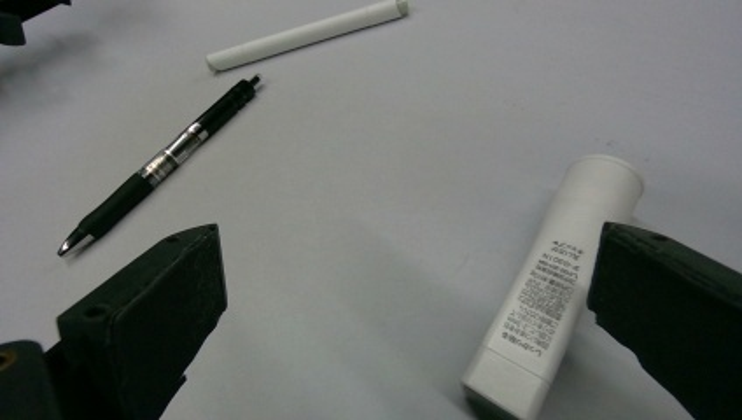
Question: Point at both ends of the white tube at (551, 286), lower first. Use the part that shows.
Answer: (493, 415) and (609, 156)

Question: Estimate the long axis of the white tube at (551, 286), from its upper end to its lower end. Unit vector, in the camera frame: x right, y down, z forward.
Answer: [-0.55, 0.75, -0.37]

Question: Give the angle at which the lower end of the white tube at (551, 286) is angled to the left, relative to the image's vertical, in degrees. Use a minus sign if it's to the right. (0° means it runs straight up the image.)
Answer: 24

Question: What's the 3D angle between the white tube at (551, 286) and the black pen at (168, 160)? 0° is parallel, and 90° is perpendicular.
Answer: 2°.

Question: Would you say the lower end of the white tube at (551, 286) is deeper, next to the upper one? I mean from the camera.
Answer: No.

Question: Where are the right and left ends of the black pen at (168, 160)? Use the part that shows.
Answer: (260, 78) and (61, 256)

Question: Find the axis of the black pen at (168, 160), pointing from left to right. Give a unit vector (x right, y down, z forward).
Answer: [0.55, -0.73, 0.40]

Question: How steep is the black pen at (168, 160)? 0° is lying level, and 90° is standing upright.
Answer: 0°.

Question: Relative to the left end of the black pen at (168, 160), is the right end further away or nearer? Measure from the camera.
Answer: Further away.

